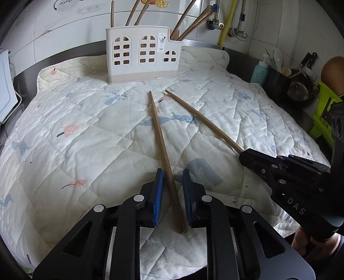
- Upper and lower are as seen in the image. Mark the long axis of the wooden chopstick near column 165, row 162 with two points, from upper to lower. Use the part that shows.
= column 150, row 90 and column 183, row 233
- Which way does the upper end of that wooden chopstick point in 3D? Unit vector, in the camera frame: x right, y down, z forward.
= x=-0.22, y=-0.70, z=0.68
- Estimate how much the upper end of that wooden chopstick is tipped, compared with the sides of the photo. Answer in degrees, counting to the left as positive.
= 13
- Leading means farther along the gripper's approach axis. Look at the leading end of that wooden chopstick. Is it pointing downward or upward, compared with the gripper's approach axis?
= upward
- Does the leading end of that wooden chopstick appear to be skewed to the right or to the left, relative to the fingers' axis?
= to the left
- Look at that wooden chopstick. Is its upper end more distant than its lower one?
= yes
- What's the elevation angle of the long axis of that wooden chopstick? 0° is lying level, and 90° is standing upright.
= 0 degrees
